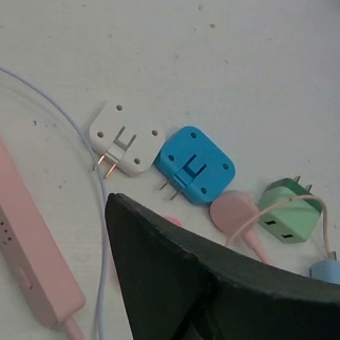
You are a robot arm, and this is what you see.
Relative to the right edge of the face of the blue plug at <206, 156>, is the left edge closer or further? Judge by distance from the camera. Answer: closer
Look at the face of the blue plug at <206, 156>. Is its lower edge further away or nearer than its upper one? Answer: nearer
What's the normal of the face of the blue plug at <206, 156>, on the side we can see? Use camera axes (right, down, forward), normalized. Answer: (0.46, -0.30, -0.84)
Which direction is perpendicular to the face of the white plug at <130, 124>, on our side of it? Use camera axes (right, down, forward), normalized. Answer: (0.47, -0.31, -0.82)
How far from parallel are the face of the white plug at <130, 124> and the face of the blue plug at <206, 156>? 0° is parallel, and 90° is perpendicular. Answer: 1 degree
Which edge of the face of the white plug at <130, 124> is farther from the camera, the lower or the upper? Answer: the upper edge
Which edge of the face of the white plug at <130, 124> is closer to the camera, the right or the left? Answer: the left edge
